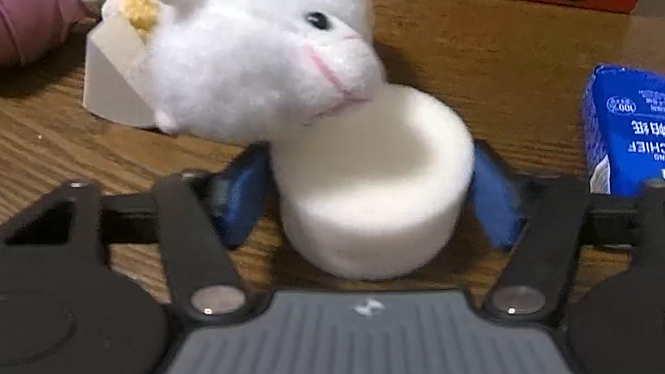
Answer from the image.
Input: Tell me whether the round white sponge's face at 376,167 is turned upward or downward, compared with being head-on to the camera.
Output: Upward
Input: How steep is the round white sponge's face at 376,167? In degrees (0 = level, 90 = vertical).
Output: 4°
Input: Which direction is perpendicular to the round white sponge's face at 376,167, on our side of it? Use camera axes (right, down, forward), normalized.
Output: (-0.03, -0.57, -0.82)
